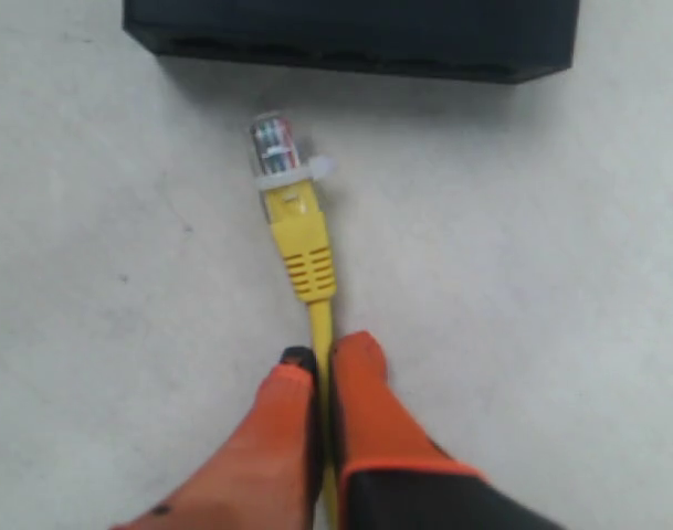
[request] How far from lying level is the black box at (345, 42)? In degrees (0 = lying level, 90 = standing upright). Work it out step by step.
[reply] Ends: left (125, 35); right (573, 47)
Axis, right to left (right, down, forward): x=-1.00, y=-0.02, z=-0.05
Up: x=0.12, y=0.18, z=-0.98
Result: 4 deg.
